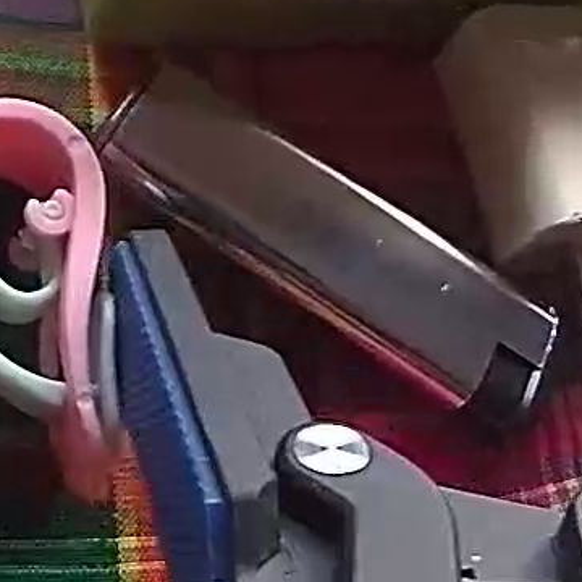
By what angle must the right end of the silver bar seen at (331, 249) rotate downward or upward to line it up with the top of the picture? Turn it up by 33°.
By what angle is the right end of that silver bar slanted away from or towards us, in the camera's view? Away by 10°.
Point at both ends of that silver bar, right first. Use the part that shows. (545, 390) and (114, 107)
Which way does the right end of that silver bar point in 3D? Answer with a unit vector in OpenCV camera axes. x=0.82, y=0.55, z=0.15
